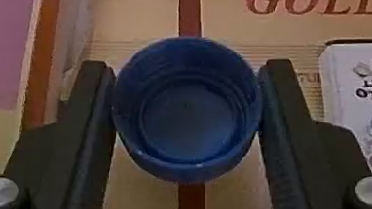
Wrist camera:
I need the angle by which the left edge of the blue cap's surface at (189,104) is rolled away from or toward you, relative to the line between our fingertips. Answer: 0 degrees
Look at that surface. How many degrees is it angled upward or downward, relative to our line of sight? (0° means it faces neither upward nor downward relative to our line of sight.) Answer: Up by 2 degrees
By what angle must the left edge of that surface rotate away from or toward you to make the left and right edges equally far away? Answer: Turn it away from me by 1 degree
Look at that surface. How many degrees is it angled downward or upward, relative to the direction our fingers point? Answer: Up by 34 degrees
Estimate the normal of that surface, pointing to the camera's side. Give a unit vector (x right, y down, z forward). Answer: x=0.01, y=-0.03, z=-1.00
